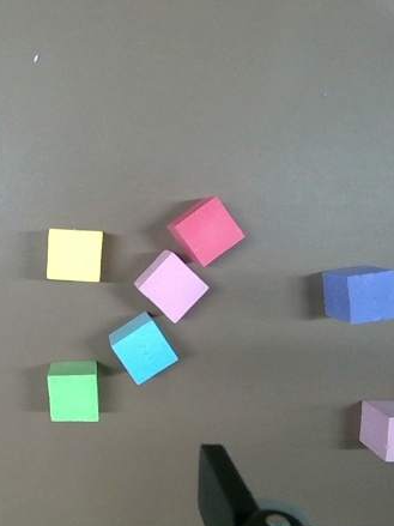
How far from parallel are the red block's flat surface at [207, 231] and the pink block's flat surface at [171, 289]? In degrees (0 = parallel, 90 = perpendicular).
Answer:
1 degree
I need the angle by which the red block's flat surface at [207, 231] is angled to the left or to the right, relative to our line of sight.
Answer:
13 degrees right
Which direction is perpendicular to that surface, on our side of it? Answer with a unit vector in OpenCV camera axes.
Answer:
x=0.21, y=0.07, z=-0.98
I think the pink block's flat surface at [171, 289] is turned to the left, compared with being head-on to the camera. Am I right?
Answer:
no
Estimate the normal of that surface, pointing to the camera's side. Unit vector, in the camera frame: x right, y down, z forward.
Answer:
x=0.23, y=0.07, z=-0.97
